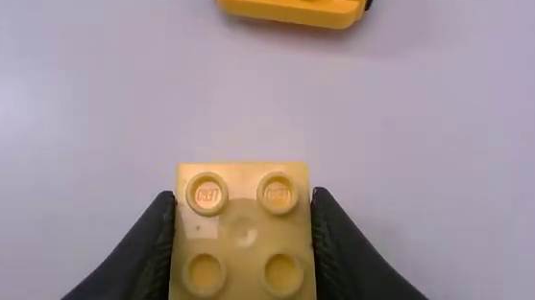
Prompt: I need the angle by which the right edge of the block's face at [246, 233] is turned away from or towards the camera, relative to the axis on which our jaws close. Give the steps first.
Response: Normal (right, down, forward): x=0.07, y=-0.24, z=-0.97
Line between the fingertips: x=1.00, y=-0.01, z=0.05
Result: 1 degree away

